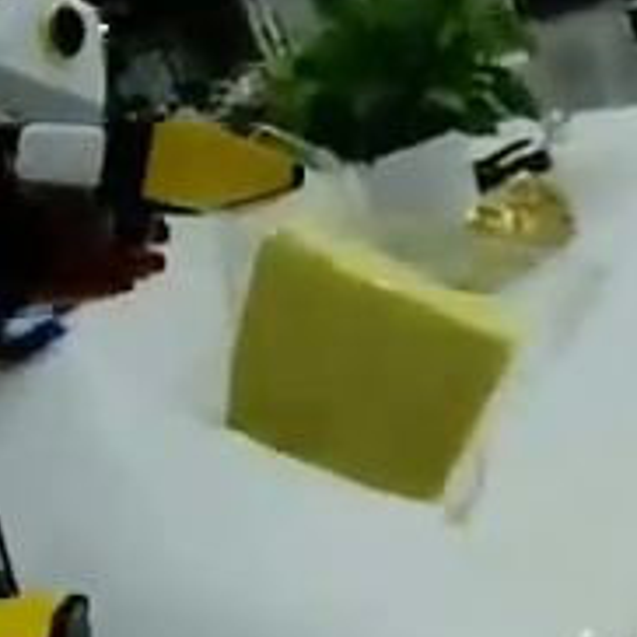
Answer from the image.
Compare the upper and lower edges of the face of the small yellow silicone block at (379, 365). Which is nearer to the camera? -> The upper edge
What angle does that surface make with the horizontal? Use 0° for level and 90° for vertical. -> 77 deg
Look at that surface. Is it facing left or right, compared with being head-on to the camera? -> Left
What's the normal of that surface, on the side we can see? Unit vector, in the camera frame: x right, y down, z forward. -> x=-0.36, y=0.24, z=-0.90
